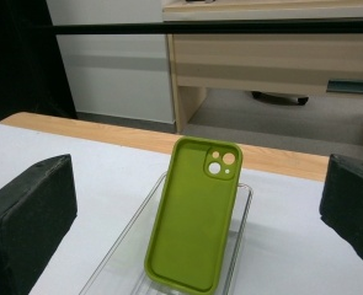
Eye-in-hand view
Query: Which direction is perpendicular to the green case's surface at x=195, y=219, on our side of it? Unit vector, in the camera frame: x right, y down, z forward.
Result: [-0.24, -0.31, -0.92]
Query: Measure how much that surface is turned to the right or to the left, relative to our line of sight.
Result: left by 11°
